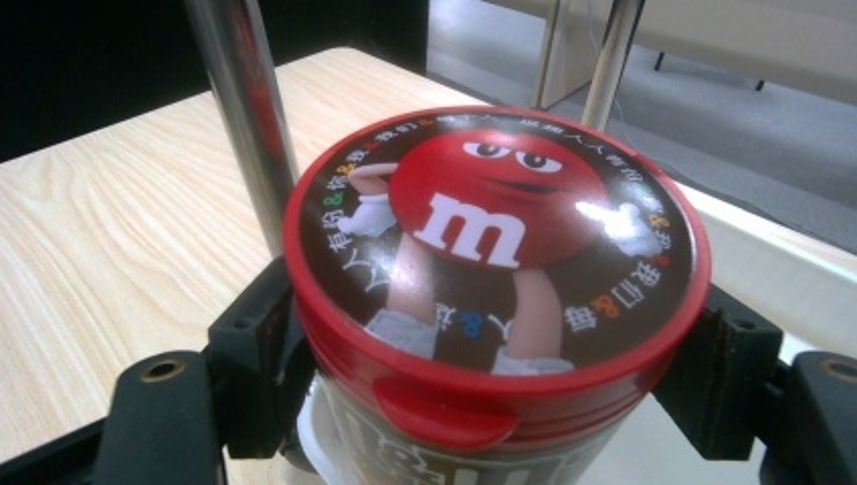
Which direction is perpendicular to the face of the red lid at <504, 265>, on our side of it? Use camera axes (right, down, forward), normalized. (0.05, -0.69, -0.72)
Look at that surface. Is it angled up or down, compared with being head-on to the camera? up
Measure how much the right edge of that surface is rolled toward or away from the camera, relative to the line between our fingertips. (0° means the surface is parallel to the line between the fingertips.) away by 2°
